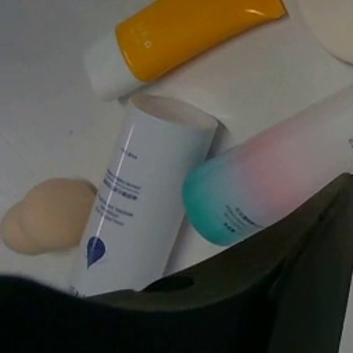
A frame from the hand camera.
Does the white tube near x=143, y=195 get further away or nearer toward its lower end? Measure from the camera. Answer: Further away
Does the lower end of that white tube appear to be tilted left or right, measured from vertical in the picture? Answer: Left
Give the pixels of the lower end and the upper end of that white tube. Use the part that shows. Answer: x=108, y=300 and x=175, y=99
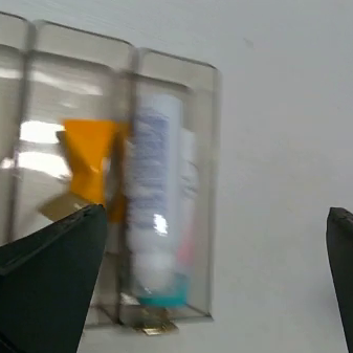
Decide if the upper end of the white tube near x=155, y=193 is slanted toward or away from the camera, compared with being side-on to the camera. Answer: Away
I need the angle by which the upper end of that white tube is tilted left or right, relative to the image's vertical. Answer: 2° right
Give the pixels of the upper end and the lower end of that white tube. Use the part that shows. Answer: x=157, y=94 and x=152, y=294
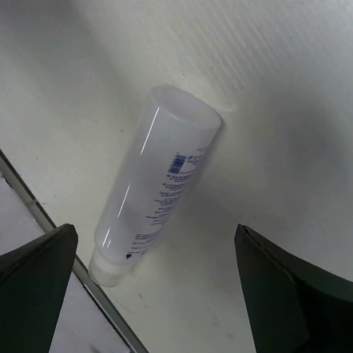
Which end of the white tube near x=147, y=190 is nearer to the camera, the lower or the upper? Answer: Upper
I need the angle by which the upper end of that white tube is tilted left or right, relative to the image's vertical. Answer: 26° right
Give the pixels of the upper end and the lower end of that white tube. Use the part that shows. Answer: x=194, y=96 and x=101, y=285
